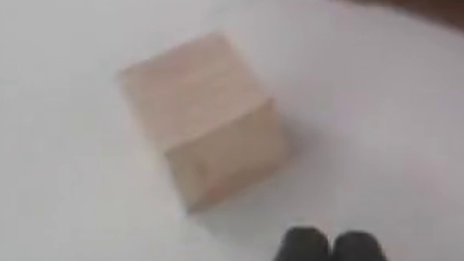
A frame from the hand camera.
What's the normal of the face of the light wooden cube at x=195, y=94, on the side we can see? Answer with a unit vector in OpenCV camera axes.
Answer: [-0.15, -0.59, -0.80]
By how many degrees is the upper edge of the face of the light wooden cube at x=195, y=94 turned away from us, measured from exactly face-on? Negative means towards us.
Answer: 39
